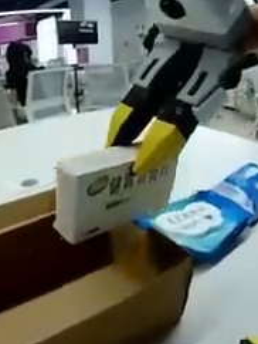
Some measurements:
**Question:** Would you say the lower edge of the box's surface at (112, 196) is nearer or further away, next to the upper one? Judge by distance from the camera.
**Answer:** Further away

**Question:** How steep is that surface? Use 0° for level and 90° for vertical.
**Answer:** 85 deg

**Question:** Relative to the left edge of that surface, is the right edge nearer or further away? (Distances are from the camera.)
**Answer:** Further away

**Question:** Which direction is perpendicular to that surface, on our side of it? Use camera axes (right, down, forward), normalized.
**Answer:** [0.66, 0.36, -0.66]

